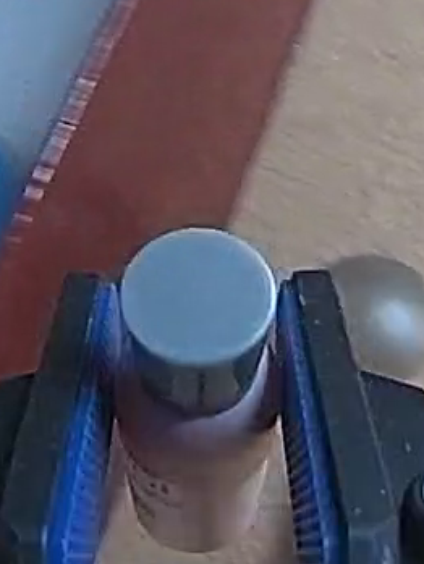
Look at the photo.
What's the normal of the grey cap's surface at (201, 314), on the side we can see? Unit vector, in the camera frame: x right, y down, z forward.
x=0.01, y=-0.54, z=-0.84
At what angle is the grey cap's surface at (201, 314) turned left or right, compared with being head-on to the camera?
0°
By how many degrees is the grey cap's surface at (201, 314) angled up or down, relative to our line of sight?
31° up
